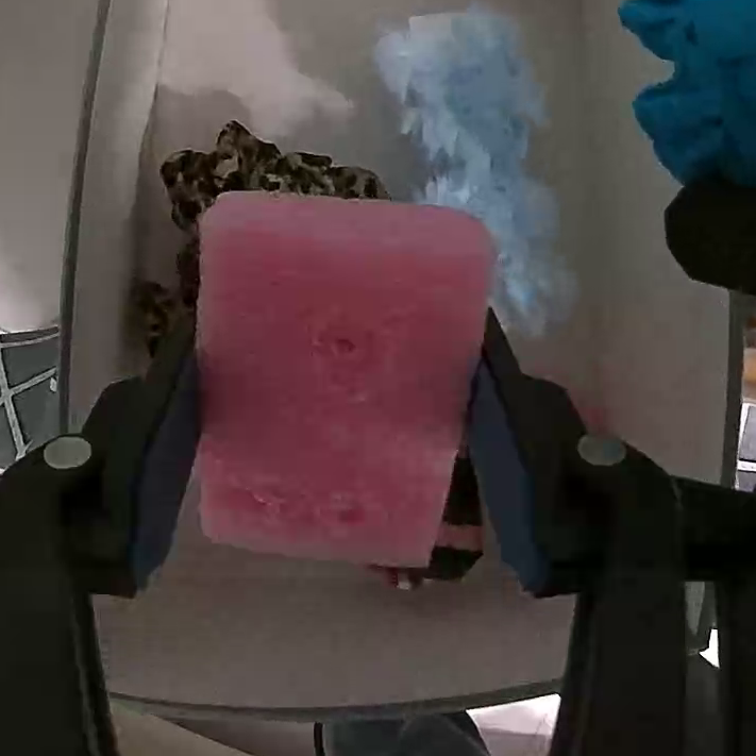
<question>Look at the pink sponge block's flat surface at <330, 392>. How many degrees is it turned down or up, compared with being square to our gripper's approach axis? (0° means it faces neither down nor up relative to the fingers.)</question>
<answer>5° up.</answer>
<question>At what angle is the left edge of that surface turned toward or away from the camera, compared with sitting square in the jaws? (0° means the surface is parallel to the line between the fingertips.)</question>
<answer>3° away.</answer>
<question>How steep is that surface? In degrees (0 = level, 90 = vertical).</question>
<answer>23°.</answer>
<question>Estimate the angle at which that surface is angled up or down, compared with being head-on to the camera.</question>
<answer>31° down.</answer>
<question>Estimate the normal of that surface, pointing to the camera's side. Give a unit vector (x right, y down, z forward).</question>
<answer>(0.02, 0.49, -0.87)</answer>
